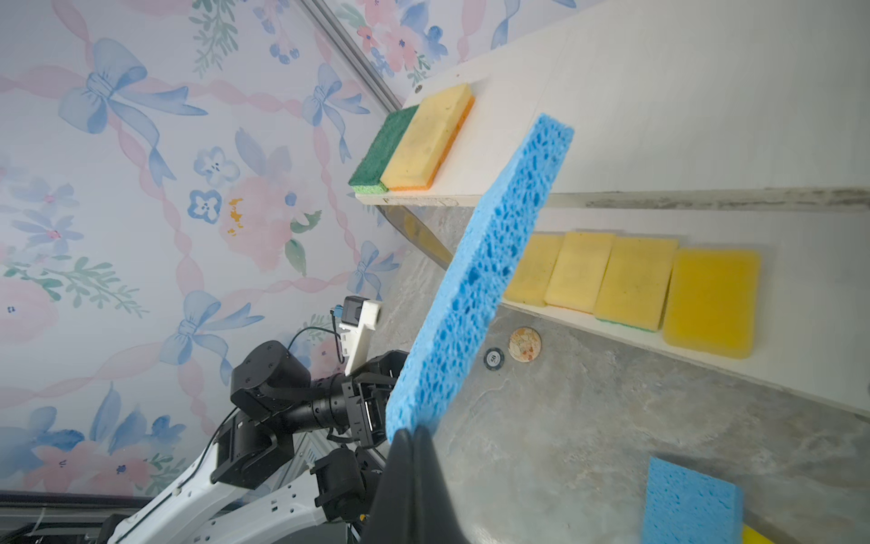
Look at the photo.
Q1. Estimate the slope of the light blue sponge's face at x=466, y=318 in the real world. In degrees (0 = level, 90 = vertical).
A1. 59°

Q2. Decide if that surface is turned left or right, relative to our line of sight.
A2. Right

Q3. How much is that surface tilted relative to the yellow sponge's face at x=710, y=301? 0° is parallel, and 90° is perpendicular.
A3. 61°

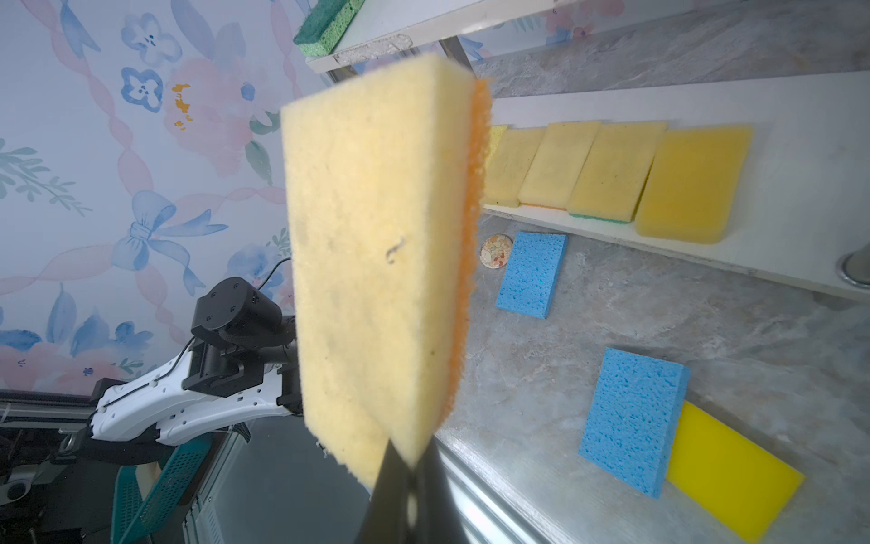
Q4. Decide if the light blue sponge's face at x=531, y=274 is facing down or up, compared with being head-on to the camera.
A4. Up

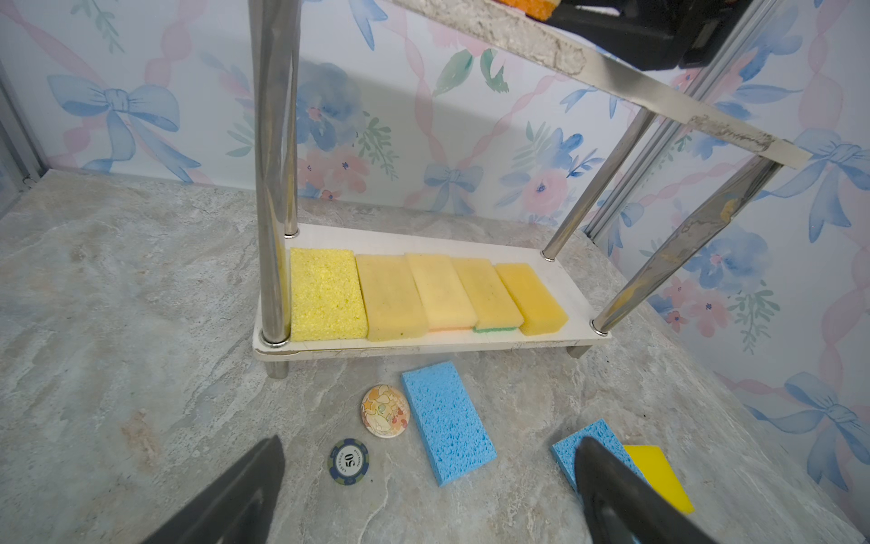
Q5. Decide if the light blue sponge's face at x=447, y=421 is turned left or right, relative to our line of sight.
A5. Right

